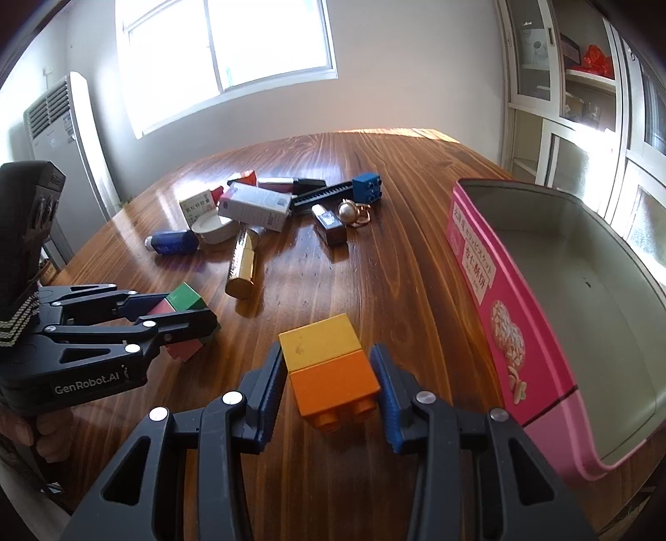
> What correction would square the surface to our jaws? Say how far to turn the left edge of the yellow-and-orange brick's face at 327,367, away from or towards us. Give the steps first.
Normal (right, down, forward): (-0.09, -0.70, -0.71)
Line between the fingertips: (1.00, 0.00, 0.02)
Result: Turn it 6 degrees towards us
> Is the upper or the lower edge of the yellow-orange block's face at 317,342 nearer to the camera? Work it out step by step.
Normal (right, down, forward): (-0.10, -0.71, -0.69)
Result: Lower
